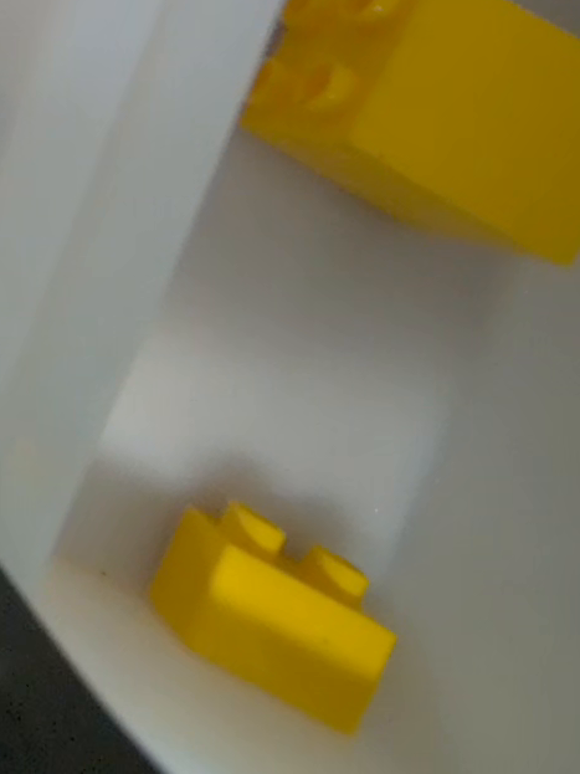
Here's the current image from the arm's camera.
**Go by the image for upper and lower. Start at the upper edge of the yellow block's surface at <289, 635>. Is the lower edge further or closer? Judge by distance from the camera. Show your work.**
Normal (right, down, forward): [0.49, 0.25, -0.83]
Result: further

